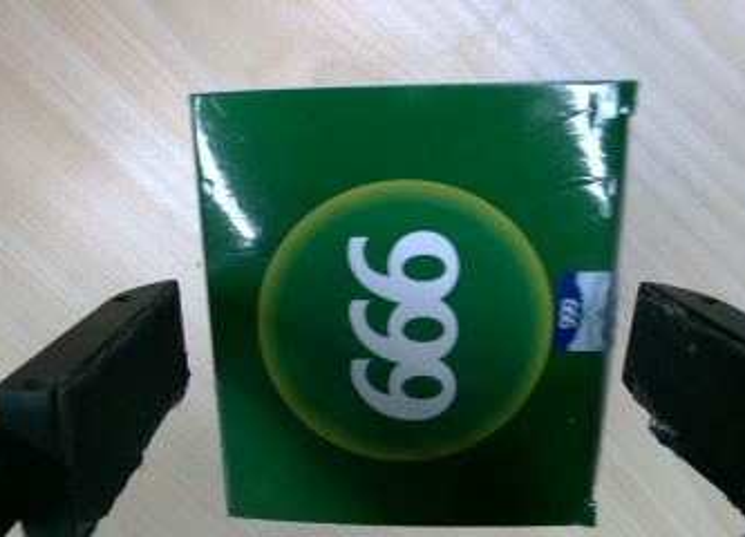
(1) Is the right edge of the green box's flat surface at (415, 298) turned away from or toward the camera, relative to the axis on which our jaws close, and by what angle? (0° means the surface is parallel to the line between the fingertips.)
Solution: 3 degrees toward
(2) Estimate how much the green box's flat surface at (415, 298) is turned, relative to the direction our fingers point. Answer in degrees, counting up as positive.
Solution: 6
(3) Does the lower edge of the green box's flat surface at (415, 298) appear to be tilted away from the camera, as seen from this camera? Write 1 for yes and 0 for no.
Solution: 1
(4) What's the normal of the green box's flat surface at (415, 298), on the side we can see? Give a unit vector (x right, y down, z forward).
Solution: (-0.03, 0.22, -0.98)
